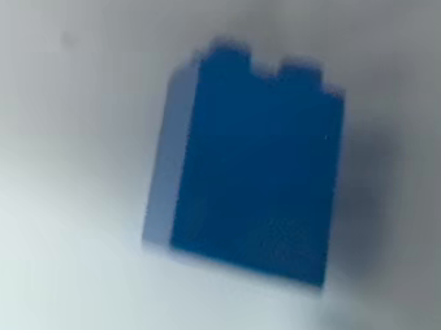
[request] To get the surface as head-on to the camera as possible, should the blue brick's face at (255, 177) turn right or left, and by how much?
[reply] turn it left by 14 degrees
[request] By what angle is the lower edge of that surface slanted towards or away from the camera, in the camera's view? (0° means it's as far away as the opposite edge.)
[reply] towards by 2 degrees
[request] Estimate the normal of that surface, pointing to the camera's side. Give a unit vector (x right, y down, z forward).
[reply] [0.21, -0.05, -0.98]
